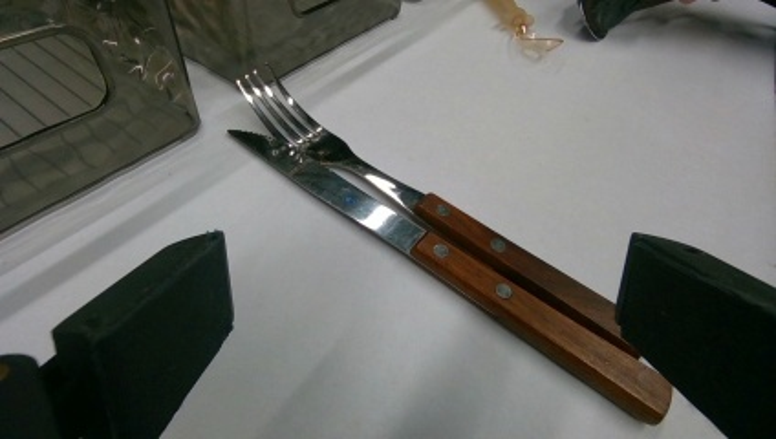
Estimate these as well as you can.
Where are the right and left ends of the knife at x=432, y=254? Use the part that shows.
x=669, y=407 and x=233, y=125
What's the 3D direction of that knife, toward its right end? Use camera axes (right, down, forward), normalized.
(0.79, 0.51, -0.34)
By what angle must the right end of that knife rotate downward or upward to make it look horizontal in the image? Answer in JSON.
{"turn": "up", "degrees": 33}
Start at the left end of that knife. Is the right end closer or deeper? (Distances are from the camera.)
closer
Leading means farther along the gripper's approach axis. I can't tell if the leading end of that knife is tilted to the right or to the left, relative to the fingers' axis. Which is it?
left
